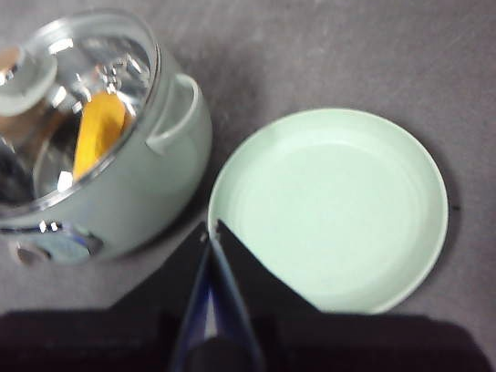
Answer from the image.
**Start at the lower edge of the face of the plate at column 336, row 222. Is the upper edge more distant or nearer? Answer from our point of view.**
More distant

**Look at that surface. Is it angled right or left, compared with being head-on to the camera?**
Left

